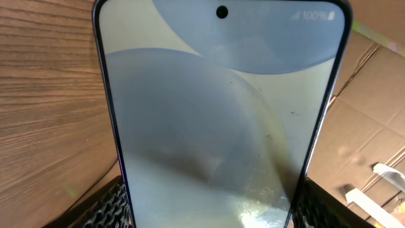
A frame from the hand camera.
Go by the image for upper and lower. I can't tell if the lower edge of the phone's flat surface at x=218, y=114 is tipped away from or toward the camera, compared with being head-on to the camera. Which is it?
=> Away.
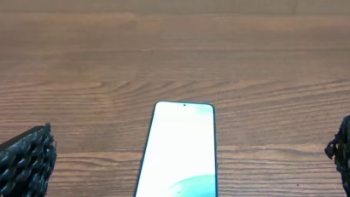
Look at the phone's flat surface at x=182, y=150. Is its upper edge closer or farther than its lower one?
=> Farther.
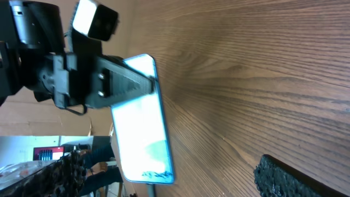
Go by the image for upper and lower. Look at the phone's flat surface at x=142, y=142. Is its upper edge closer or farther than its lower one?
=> Closer.
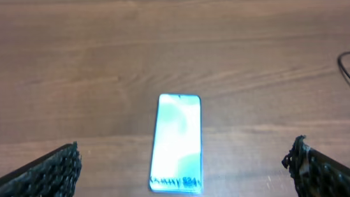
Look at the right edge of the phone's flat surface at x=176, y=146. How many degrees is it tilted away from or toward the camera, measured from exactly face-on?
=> 0°.
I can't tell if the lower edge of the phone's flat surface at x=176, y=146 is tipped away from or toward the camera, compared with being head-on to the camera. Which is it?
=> Toward.
